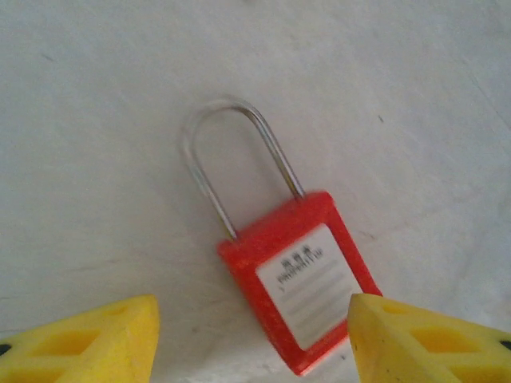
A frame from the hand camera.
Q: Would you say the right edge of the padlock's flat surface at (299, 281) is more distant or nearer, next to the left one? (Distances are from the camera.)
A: More distant.
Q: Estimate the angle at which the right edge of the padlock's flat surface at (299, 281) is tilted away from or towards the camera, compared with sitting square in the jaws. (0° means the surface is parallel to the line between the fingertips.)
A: Away from the camera by 17°.
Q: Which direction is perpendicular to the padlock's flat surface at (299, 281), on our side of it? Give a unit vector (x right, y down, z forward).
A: [0.30, -0.01, -0.95]
